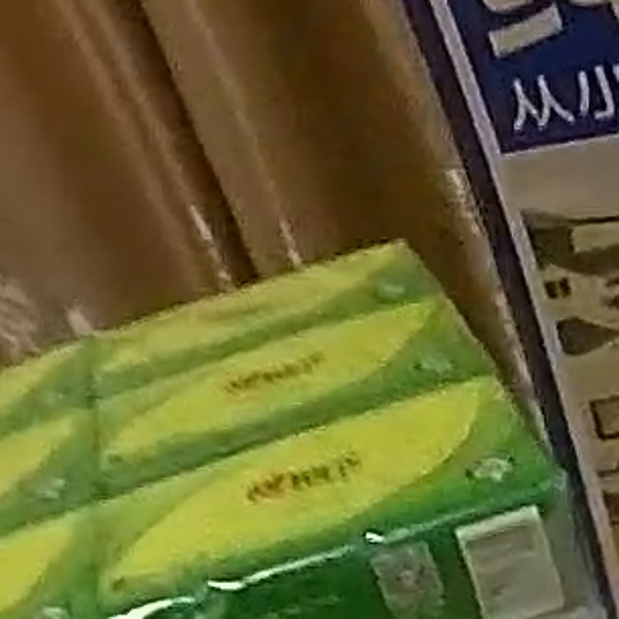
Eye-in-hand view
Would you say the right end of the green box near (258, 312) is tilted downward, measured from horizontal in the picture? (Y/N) N
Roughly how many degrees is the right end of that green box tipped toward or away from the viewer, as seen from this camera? Away by 2 degrees.
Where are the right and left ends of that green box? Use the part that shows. (429, 260) and (89, 372)
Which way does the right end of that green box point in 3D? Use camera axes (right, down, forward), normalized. (0.94, -0.33, 0.07)
